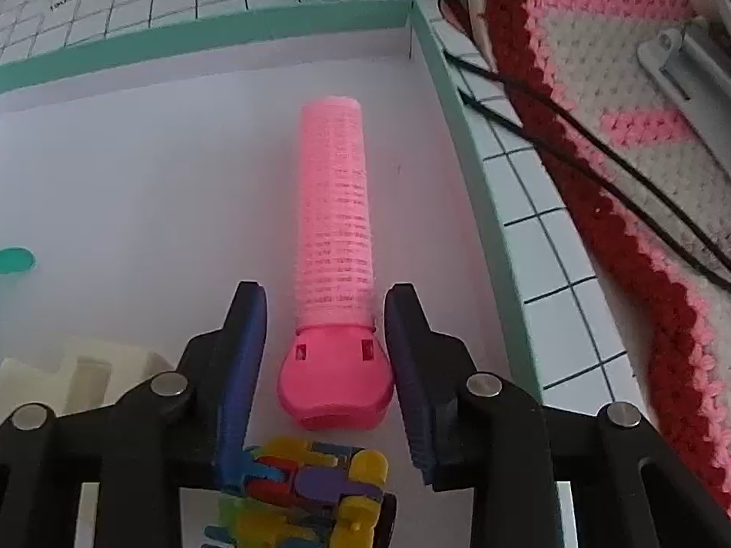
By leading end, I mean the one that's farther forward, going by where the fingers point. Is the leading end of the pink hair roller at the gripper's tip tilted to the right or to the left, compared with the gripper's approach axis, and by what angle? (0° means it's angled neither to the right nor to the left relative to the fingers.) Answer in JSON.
{"direction": "none", "degrees": 0}
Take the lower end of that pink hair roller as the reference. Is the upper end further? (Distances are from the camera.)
yes
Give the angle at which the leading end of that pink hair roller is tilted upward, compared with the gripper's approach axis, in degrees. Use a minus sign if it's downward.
36
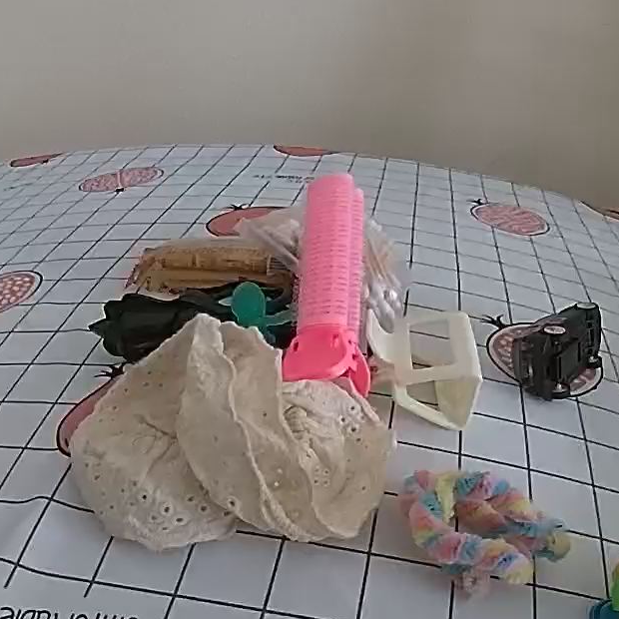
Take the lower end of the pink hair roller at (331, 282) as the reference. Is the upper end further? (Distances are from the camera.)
yes
